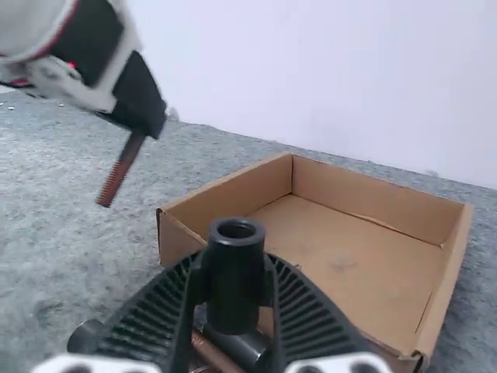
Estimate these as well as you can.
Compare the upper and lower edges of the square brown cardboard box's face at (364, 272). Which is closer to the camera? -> lower
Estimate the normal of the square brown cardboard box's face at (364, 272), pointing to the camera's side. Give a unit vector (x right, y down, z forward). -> x=0.02, y=-0.88, z=-0.48
